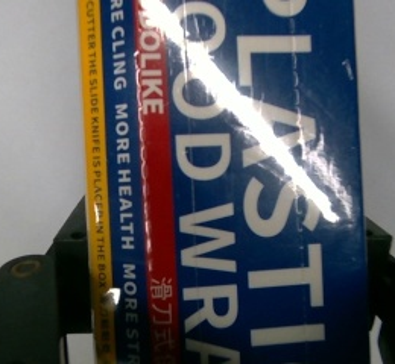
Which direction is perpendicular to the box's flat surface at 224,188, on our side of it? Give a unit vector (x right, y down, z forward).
(0.06, 0.02, -1.00)
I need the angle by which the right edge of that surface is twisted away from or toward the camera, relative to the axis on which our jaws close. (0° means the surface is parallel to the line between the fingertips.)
0°
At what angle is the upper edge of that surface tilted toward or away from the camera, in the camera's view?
2° toward
